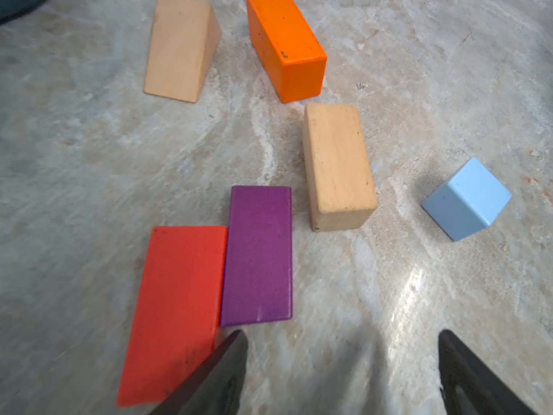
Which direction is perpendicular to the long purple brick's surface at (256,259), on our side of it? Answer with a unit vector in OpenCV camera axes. x=-0.03, y=-0.35, z=-0.93
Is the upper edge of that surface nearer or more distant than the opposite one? More distant
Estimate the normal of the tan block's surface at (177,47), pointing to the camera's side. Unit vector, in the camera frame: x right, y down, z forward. x=-0.06, y=0.02, z=-1.00
